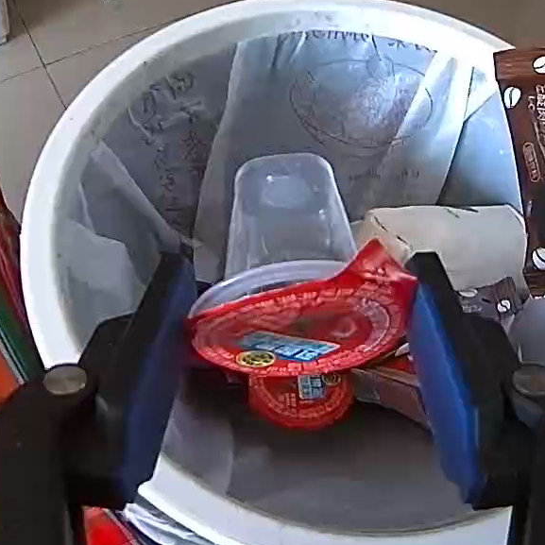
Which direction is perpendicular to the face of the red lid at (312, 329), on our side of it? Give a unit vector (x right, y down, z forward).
[0.08, 0.80, -0.59]
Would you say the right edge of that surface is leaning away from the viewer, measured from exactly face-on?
Yes.
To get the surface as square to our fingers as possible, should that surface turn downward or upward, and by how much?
Turn it 23 degrees up.
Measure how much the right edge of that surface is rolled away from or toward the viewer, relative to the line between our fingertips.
6 degrees away.
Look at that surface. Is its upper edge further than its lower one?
No.
